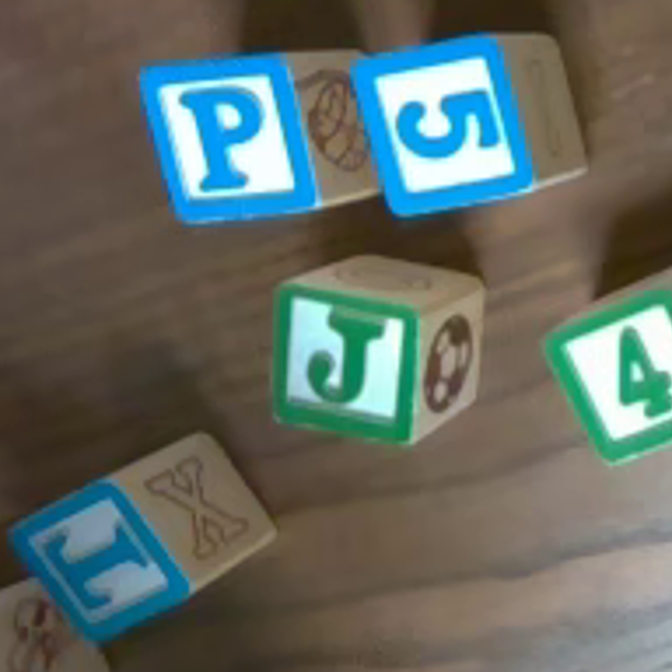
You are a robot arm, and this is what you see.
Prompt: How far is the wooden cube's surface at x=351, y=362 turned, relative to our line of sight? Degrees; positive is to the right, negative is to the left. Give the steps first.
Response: Normal (right, down, forward): [-0.50, 0.25, -0.83]
Result: -31

